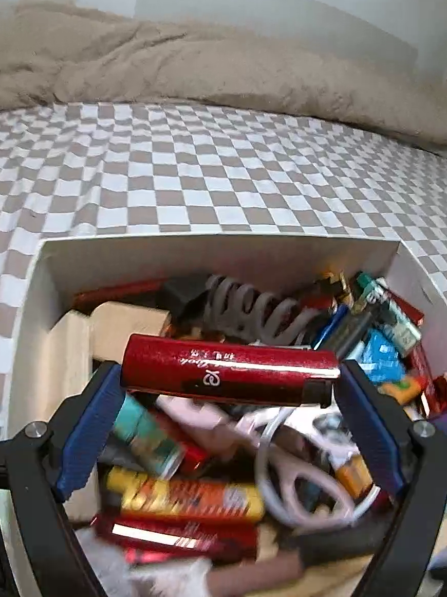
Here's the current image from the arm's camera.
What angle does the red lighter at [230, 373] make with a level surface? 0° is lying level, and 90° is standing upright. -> 10°.
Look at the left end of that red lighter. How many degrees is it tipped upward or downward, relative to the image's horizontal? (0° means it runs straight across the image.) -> Up by 6°.
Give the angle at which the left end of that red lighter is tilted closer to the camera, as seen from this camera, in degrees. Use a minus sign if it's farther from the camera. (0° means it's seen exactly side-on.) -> -3
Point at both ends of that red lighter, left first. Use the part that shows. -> [122, 358] and [338, 381]
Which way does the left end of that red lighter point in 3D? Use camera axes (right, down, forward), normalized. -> [-0.99, -0.09, 0.08]
